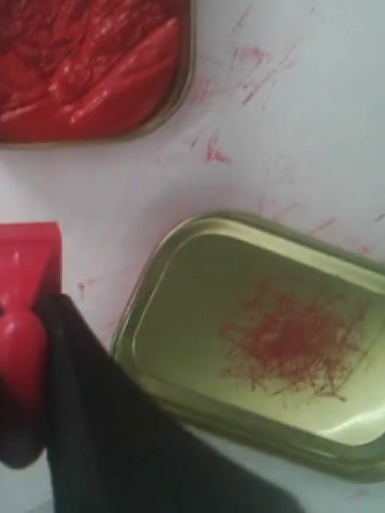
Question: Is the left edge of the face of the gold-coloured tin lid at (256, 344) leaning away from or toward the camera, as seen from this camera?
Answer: toward the camera

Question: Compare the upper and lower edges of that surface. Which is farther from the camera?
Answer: the lower edge

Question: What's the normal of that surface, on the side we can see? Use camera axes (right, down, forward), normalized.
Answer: x=0.32, y=0.28, z=-0.91

